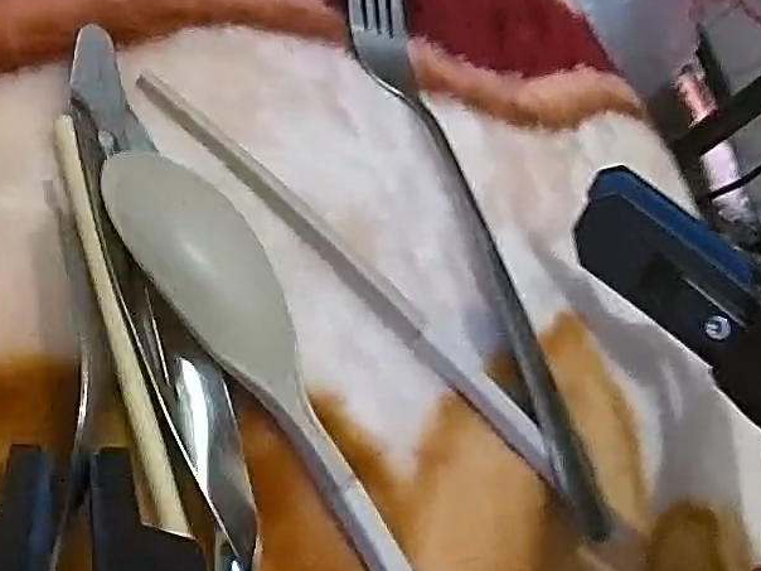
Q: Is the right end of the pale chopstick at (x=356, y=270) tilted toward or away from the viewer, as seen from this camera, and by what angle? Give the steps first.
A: Ends: right (x=558, y=477); left (x=140, y=75)
Axis, left to right (right, down, forward): x=0.70, y=0.66, z=0.26
Result: 15° away
